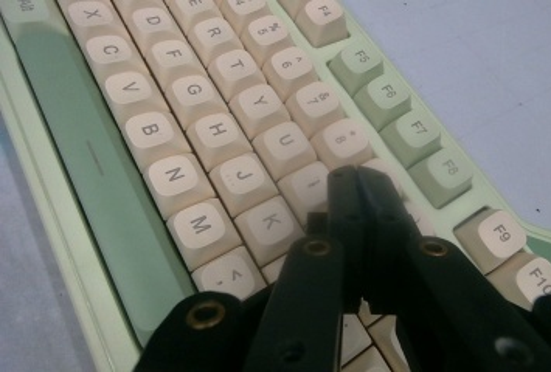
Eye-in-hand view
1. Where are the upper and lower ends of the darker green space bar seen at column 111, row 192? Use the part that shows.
column 41, row 31 and column 170, row 328
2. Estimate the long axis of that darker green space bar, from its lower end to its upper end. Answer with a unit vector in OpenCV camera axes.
x=-0.48, y=-0.80, z=0.35
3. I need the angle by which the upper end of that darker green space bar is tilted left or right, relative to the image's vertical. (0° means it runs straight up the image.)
left by 24°
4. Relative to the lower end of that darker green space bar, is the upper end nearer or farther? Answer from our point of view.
farther
